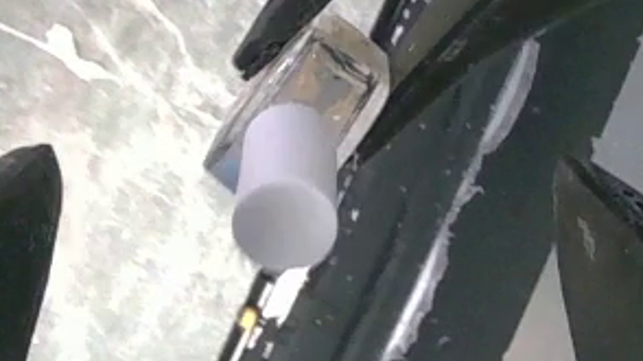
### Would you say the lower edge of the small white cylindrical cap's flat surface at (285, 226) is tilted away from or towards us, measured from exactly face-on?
away

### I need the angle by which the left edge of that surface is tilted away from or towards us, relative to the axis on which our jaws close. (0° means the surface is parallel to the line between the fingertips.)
2° towards

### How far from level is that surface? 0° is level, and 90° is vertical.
14°

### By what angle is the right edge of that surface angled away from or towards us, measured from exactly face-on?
2° towards

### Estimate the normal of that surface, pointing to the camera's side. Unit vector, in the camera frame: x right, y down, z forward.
[0.01, 0.32, -0.95]

